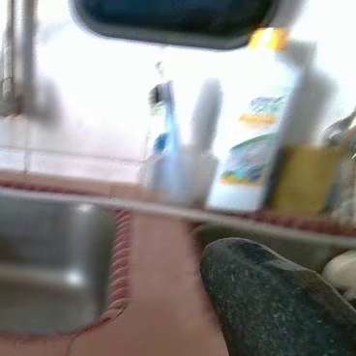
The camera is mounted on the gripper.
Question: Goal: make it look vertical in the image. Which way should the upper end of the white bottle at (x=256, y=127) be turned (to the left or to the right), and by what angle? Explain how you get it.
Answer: Ends: upper (x=281, y=28); lower (x=234, y=213)
Result: turn it left by 14 degrees

